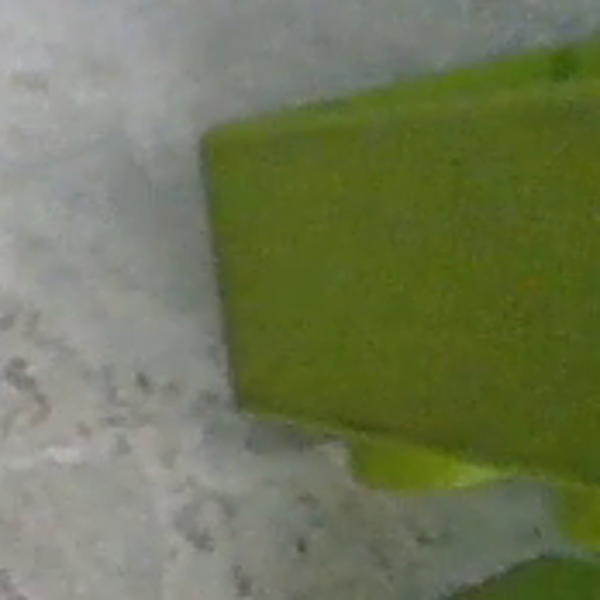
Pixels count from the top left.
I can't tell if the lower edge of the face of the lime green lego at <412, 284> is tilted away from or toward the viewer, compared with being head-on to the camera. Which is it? away from the viewer
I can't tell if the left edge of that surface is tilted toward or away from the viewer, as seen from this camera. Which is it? away from the viewer
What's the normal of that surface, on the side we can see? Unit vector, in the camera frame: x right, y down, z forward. x=-0.82, y=0.21, z=-0.54
